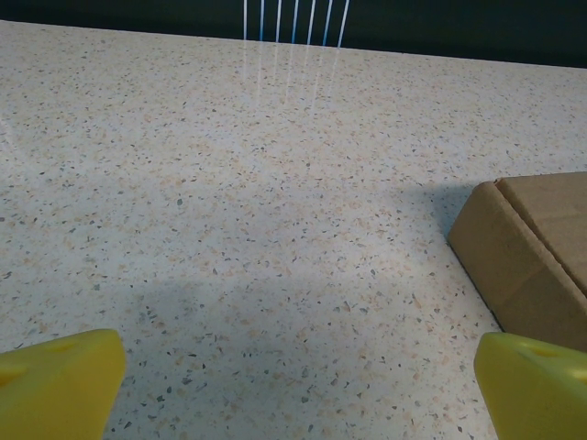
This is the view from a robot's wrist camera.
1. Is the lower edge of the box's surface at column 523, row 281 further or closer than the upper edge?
further
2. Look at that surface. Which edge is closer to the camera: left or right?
right
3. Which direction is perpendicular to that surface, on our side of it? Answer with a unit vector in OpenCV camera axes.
(-0.97, 0.13, -0.21)
